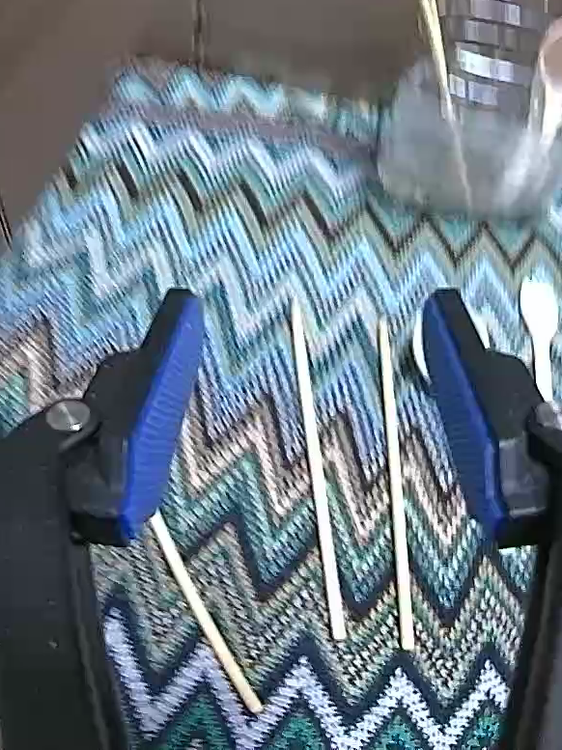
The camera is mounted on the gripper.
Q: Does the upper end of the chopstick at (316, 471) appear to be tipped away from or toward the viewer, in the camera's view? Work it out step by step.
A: Ends: upper (294, 297); lower (340, 640)
Axis, lower to upper (right, down, forward): [-0.08, -0.89, 0.45]
Result: away
